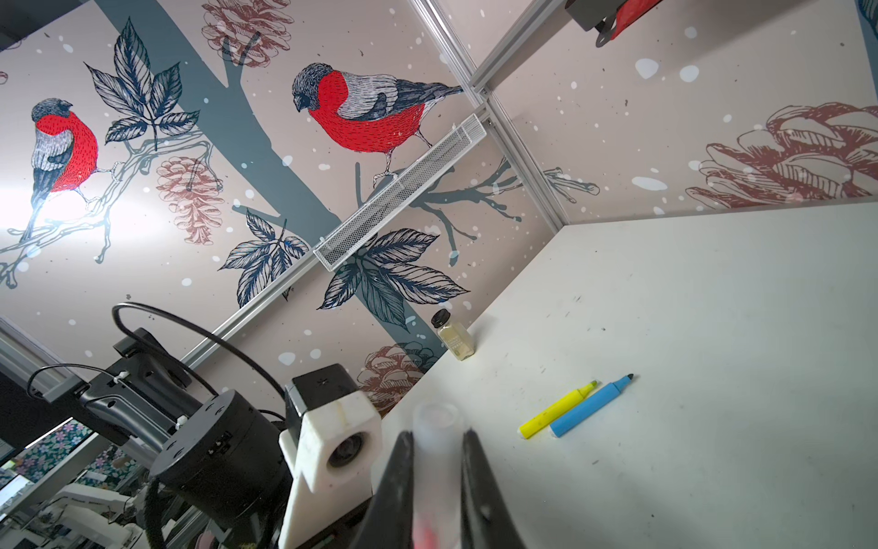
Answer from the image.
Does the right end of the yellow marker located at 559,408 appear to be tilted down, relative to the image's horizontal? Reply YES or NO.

NO

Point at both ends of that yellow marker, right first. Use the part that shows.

598,382 and 521,434

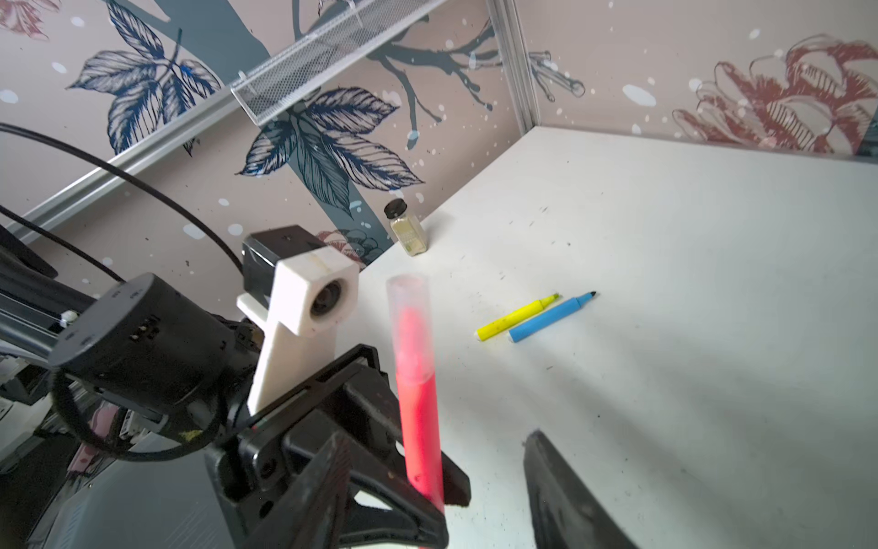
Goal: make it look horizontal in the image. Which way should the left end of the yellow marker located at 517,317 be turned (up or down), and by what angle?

Turn it up by 27°

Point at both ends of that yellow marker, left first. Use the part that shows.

476,337 and 559,295

